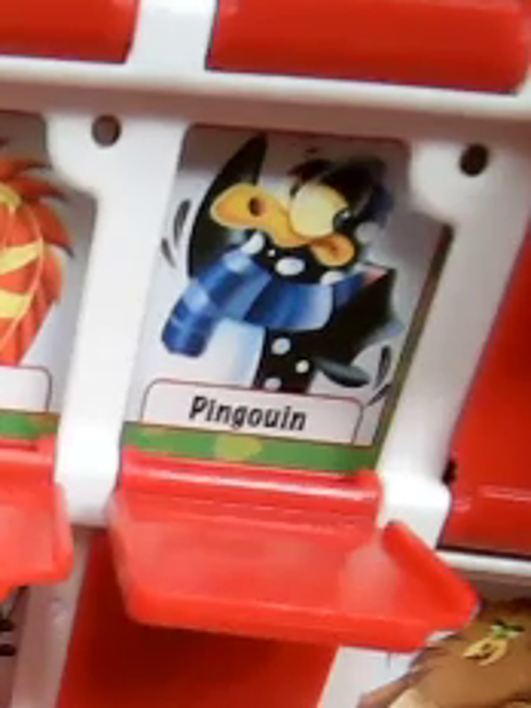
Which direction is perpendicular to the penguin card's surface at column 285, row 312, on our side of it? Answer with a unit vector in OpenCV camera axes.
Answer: x=0.17, y=0.25, z=-0.95
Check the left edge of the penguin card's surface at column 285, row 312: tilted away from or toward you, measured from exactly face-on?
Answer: toward me
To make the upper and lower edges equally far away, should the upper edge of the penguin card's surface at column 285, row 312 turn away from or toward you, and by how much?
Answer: turn it away from me by 13°
